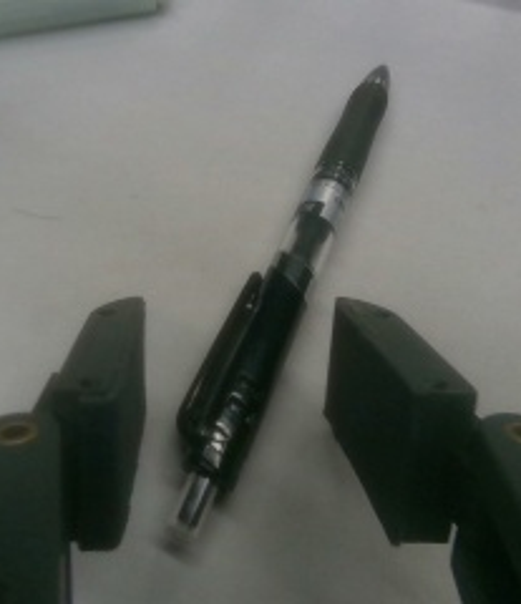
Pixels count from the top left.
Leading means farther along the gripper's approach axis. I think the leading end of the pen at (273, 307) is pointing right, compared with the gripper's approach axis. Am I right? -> yep
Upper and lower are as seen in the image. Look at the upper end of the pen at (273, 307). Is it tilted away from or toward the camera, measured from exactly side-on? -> away
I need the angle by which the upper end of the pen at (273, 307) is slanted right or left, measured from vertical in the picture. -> right by 25 degrees
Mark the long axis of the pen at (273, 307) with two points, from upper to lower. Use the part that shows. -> (384, 66) and (166, 535)
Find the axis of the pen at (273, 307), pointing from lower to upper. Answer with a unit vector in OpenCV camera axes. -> x=0.37, y=-0.77, z=0.52
